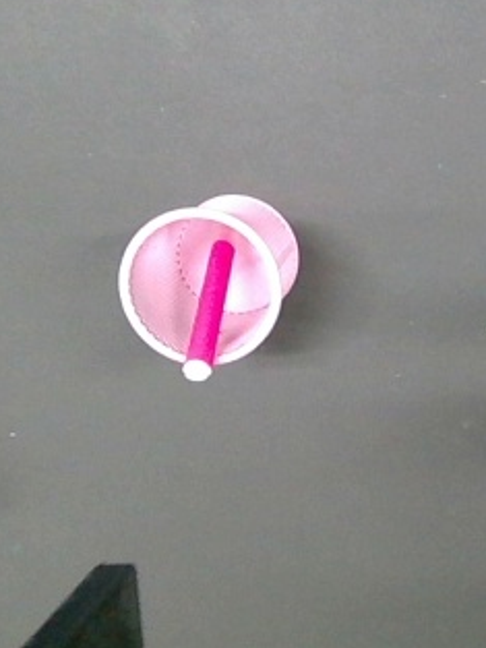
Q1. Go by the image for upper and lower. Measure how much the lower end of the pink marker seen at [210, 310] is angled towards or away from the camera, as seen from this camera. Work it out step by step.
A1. Ends: lower [195, 381]; upper [224, 240]
Axis, upper to lower (right, down, forward): x=-0.13, y=0.78, z=-0.61
Result: Towards by 39°.

